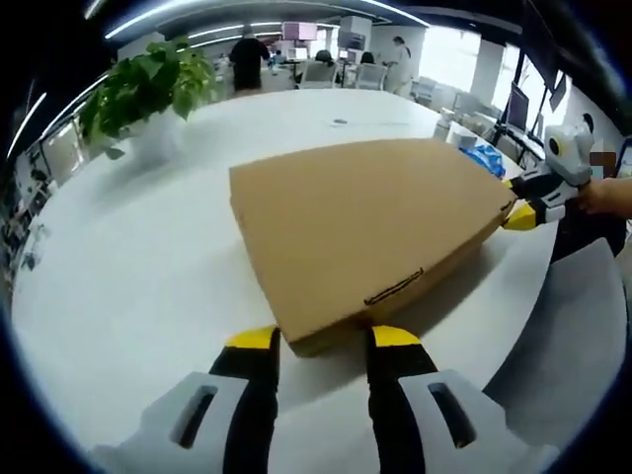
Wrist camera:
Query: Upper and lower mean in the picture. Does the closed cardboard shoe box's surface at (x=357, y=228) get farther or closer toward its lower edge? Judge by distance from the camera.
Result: Closer.
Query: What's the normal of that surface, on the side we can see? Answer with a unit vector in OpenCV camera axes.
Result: x=0.03, y=-0.63, z=-0.77
